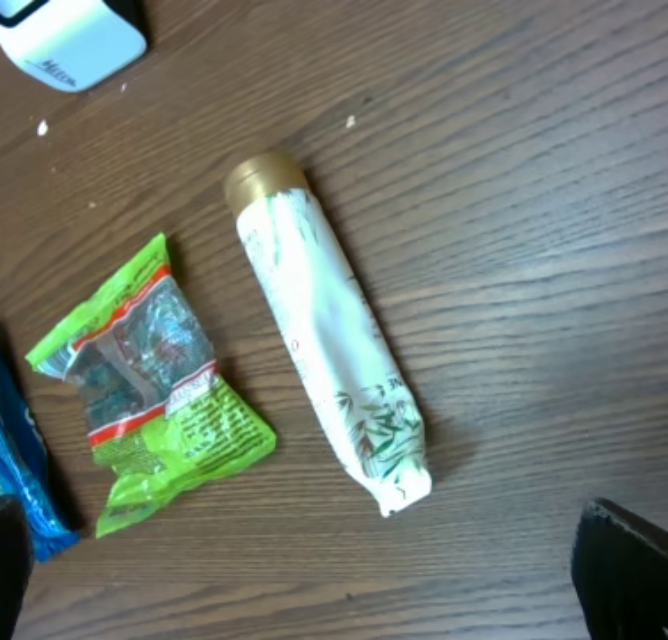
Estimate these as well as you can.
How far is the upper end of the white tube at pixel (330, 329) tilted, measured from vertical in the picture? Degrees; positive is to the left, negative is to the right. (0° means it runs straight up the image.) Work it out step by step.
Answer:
Ends: upper (252, 158); lower (410, 505)
Result: 25
